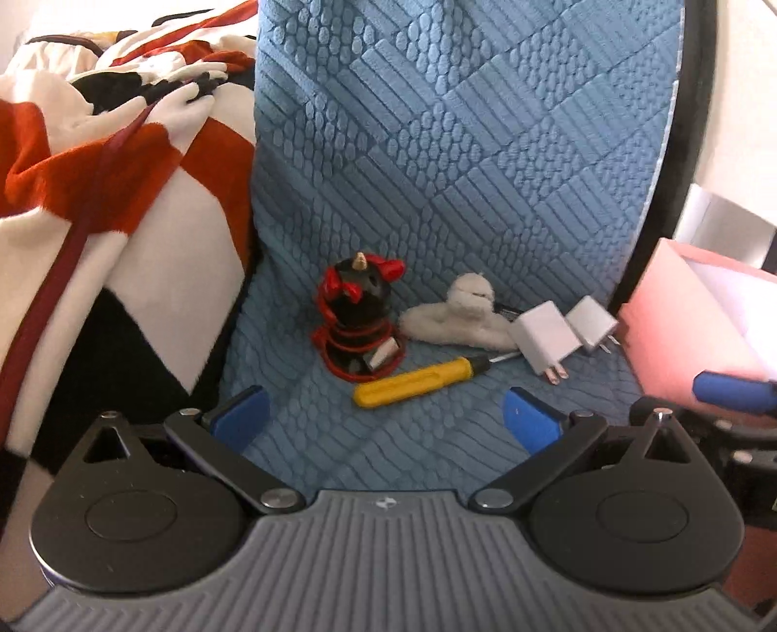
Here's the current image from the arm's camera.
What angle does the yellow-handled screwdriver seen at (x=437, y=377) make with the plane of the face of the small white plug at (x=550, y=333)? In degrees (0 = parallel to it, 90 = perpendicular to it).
5°

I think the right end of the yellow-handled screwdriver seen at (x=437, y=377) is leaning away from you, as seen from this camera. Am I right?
yes

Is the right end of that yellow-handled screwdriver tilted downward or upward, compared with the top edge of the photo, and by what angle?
upward by 16°

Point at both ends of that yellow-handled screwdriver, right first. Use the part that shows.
(x=519, y=351) and (x=353, y=399)

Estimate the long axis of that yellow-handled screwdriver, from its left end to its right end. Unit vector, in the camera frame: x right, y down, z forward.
[0.91, -0.18, 0.37]

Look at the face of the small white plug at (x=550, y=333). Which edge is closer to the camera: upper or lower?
the lower edge

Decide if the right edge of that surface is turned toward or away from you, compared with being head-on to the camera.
away from me

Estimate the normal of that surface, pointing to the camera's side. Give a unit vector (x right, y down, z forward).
[0.16, -0.49, -0.86]

